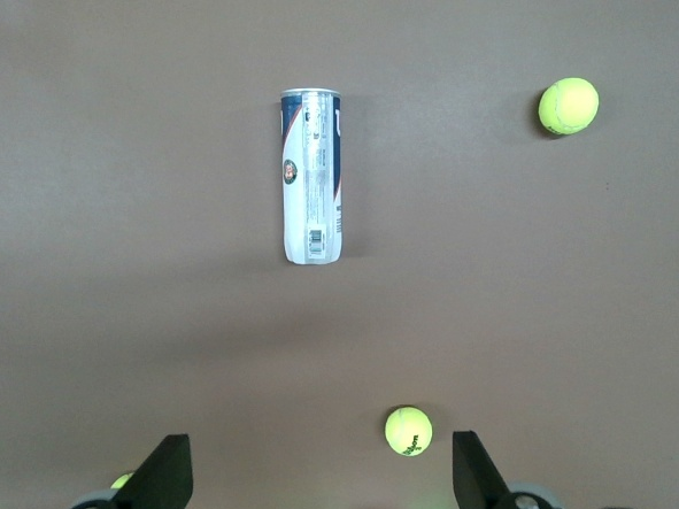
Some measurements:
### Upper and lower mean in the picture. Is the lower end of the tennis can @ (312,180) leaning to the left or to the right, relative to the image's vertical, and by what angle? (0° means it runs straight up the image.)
right by 1°

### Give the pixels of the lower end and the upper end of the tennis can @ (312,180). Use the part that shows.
(314,264) and (310,88)

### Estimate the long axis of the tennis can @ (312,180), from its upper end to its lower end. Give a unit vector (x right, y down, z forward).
(0.01, 0.98, 0.20)

